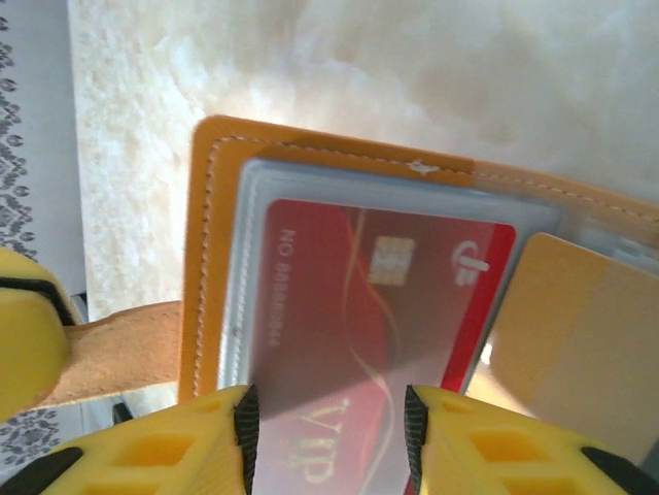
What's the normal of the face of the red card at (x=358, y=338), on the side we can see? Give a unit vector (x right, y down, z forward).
(0.20, 0.39, -0.90)
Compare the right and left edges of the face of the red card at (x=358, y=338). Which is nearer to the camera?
left
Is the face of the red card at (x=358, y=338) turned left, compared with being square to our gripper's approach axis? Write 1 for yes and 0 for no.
0
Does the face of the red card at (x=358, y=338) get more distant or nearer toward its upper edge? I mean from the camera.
nearer
